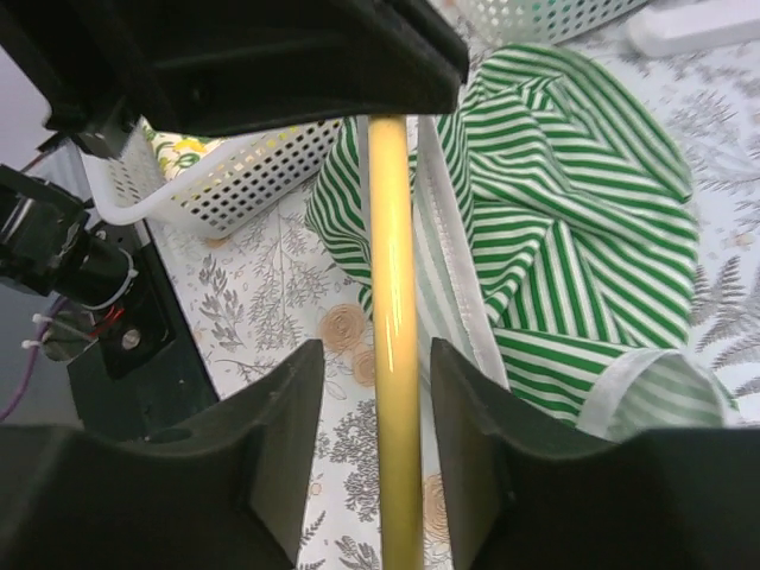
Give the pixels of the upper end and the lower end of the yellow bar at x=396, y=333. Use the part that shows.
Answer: x=389, y=116 and x=403, y=569
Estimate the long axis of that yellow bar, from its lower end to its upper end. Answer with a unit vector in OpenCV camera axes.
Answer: [-0.03, -0.98, 0.17]
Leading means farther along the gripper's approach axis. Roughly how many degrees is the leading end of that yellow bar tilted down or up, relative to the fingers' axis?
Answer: 31° up
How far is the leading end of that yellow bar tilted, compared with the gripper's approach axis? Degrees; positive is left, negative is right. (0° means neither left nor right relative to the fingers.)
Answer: 2
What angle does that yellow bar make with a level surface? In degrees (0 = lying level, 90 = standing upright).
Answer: 16°
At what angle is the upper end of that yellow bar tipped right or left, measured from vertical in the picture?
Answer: 2° left
